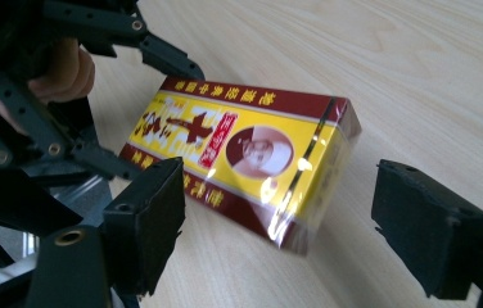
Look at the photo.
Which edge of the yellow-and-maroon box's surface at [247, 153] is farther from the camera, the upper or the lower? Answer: Upper.
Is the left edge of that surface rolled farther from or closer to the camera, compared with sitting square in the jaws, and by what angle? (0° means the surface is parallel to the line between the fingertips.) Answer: Farther by 30 degrees.
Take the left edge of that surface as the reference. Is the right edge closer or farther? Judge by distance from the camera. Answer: Closer.
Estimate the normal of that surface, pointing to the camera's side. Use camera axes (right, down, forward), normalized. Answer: x=-0.52, y=-0.41, z=-0.75
